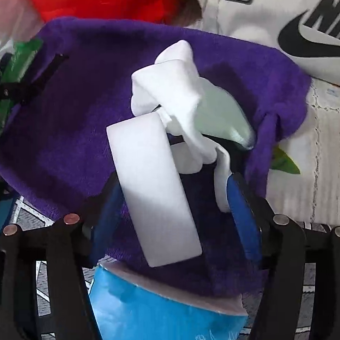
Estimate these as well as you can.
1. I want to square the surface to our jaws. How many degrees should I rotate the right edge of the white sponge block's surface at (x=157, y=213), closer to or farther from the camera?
turn it farther from the camera by 2 deg
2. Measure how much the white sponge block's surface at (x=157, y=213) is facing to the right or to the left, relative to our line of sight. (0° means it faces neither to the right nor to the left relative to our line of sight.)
left by 6 deg
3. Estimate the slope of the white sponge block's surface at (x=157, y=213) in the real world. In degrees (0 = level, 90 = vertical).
16 deg
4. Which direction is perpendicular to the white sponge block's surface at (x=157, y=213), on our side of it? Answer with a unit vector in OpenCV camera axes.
x=-0.05, y=-0.02, z=-1.00
